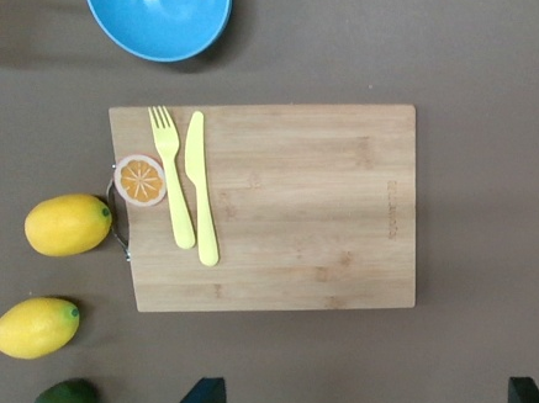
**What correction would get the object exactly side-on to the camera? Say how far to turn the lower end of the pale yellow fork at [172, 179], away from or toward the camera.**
turn it toward the camera by 7 degrees

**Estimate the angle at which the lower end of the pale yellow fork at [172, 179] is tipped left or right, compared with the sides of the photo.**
right by 10 degrees

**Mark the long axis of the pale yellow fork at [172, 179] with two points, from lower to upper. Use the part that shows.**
[185, 249] and [159, 106]

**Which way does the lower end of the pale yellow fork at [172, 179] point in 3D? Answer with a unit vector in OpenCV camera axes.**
x=0.13, y=0.97, z=0.18

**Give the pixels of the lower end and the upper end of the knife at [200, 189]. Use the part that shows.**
[210, 265] and [190, 111]

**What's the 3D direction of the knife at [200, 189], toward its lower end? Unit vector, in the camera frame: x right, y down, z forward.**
x=0.09, y=0.98, z=0.19

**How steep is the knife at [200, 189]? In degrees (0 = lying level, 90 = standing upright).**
0 degrees

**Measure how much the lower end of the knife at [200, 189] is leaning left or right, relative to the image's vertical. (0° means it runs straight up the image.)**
right by 7 degrees

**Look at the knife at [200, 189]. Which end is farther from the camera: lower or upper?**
the lower end

